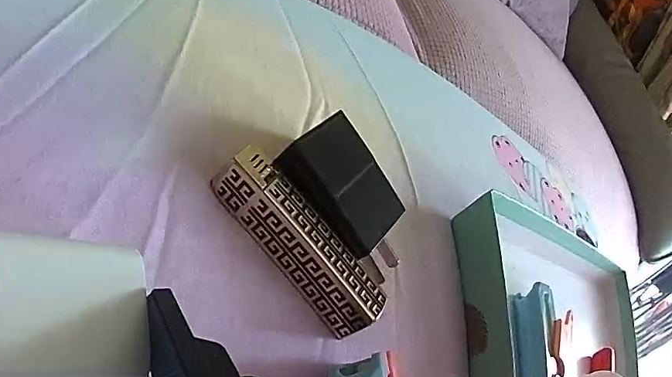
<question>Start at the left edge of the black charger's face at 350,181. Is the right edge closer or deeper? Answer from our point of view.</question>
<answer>Deeper.</answer>
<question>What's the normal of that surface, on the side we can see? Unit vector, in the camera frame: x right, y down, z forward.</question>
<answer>(0.66, -0.40, -0.63)</answer>
